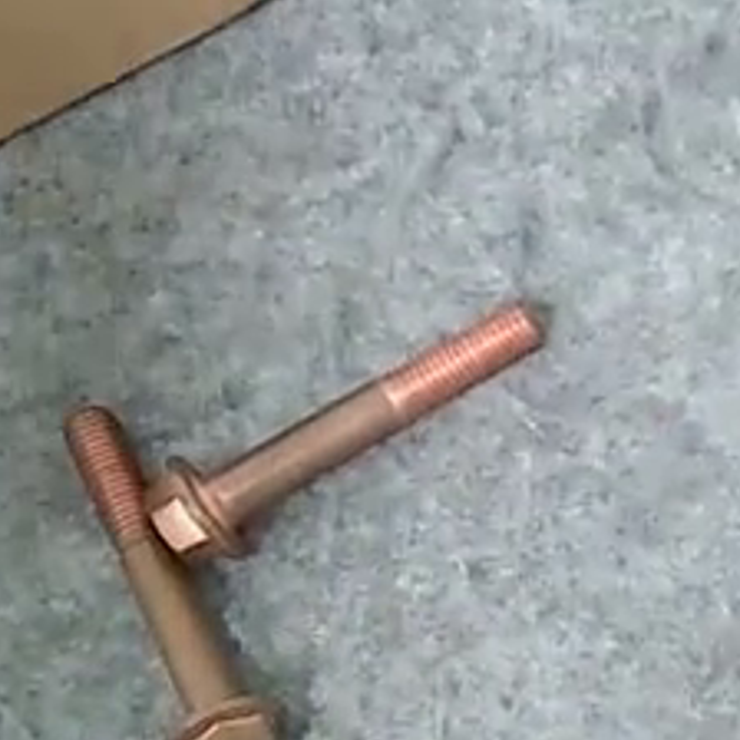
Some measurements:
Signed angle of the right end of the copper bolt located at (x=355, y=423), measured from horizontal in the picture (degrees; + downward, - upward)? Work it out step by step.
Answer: Ends: right (x=541, y=315); left (x=160, y=537)
Result: -30
